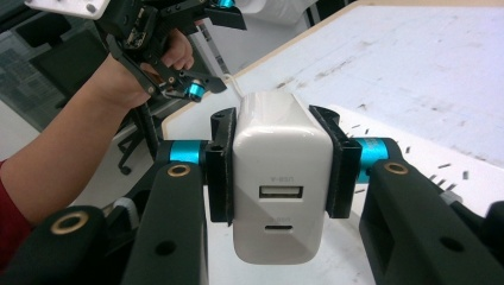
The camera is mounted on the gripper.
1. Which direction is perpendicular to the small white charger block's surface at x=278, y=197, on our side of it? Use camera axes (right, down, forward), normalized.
[-0.03, 0.34, -0.94]
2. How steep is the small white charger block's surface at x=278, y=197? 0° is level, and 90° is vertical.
73 degrees
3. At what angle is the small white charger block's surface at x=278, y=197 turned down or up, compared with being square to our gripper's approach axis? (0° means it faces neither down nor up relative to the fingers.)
3 degrees down
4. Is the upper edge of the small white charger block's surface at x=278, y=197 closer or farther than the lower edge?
Closer
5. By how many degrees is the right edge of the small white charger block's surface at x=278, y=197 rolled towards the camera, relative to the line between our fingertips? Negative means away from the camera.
2
